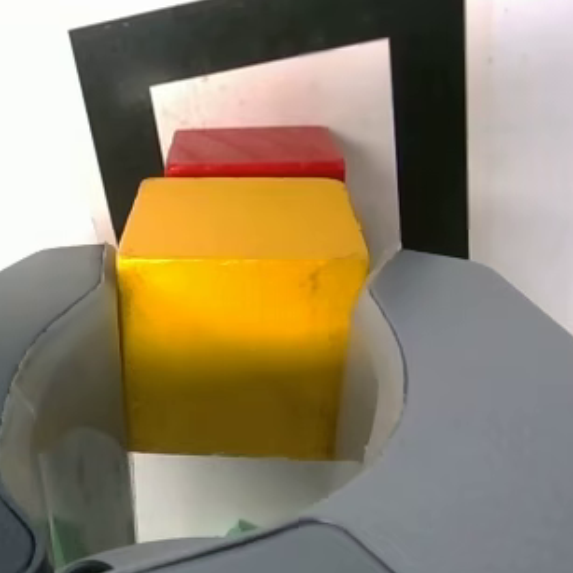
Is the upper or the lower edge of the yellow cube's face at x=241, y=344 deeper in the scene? lower
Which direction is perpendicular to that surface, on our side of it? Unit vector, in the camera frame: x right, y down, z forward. (0.03, 0.34, -0.94)
